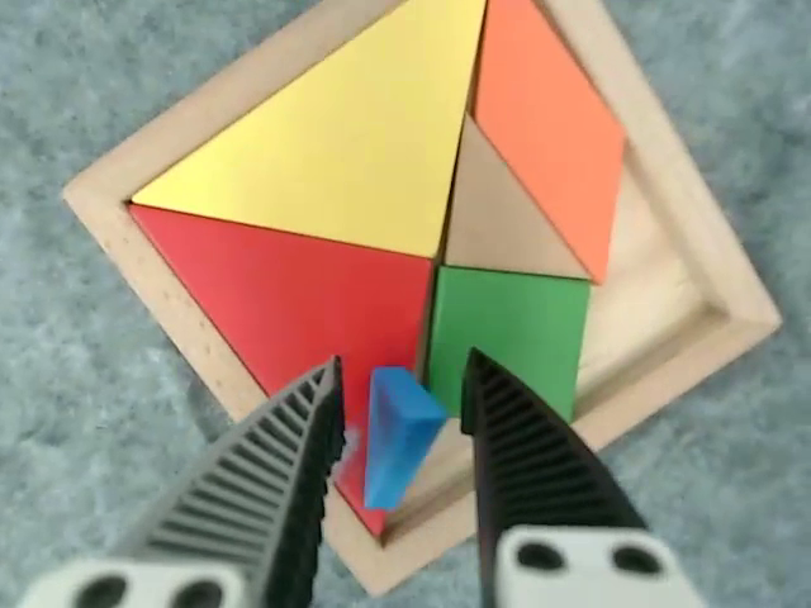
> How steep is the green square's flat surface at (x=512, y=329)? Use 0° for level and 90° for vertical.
2°
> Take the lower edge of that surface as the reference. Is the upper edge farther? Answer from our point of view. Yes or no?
No
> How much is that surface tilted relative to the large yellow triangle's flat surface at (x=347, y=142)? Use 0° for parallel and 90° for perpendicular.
1°
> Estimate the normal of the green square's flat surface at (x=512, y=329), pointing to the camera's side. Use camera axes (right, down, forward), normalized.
x=0.05, y=0.14, z=-0.99
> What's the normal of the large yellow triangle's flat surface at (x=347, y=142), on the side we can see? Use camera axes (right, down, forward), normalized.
x=0.05, y=0.13, z=-0.99
